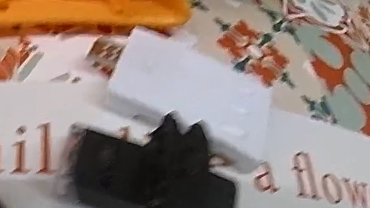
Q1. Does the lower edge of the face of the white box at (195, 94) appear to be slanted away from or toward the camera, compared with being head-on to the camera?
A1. Toward the camera.

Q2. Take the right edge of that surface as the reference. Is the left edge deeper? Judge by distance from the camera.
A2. No.

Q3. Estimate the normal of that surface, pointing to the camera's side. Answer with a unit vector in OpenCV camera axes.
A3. (0.32, -0.56, -0.76)

